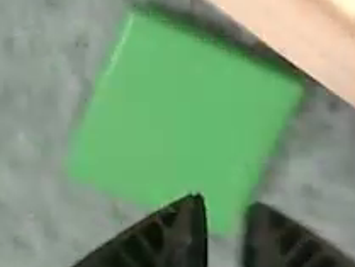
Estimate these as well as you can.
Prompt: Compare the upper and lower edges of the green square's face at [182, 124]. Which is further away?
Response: lower

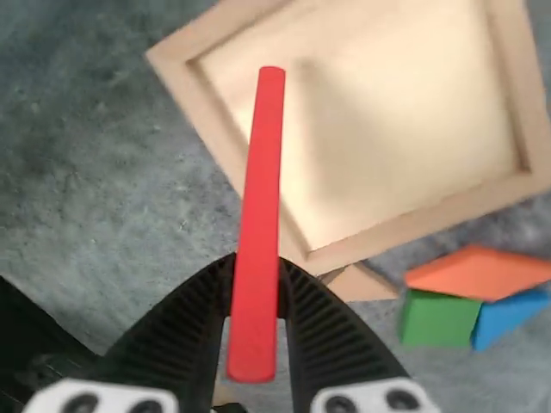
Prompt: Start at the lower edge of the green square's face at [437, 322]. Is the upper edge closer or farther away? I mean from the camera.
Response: closer

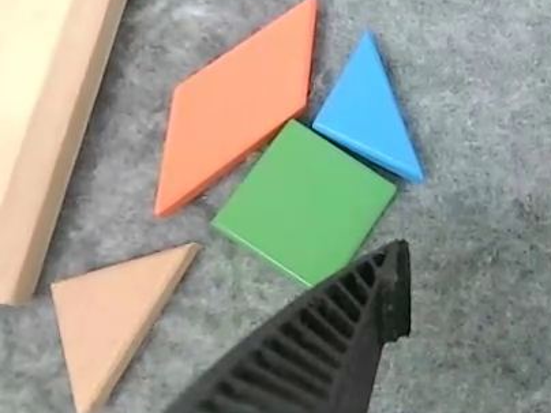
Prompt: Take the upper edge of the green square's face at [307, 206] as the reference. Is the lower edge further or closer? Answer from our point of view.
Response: closer

